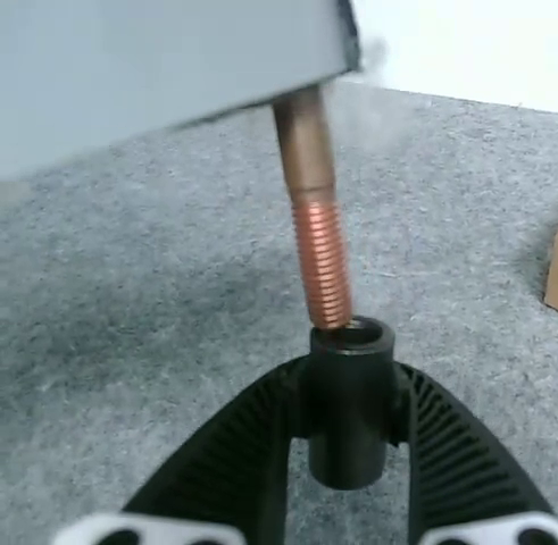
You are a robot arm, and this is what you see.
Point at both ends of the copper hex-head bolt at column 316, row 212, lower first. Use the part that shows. column 333, row 328 and column 299, row 88
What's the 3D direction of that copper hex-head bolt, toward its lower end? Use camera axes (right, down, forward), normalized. x=0.16, y=0.88, z=0.45
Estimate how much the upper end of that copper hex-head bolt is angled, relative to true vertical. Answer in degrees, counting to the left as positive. -4
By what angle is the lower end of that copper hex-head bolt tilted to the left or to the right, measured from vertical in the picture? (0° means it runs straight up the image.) To the right by 8°.
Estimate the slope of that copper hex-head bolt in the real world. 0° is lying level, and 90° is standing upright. 77°.
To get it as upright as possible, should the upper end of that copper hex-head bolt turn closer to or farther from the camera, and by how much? Turn it closer to the camera by 12°.
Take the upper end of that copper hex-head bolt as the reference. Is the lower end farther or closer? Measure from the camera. Farther.
